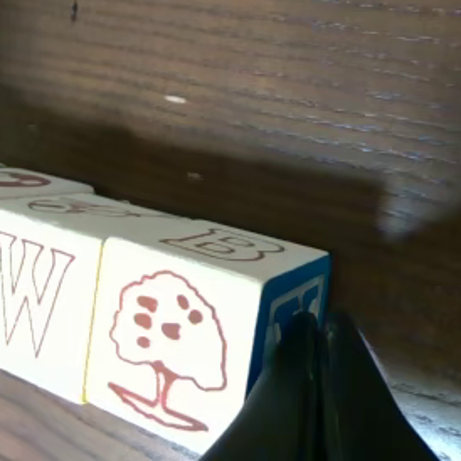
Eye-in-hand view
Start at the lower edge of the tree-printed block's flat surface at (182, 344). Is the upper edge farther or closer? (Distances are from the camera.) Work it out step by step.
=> Normal (right, down, forward): (-0.46, 0.09, -0.88)
Result: closer
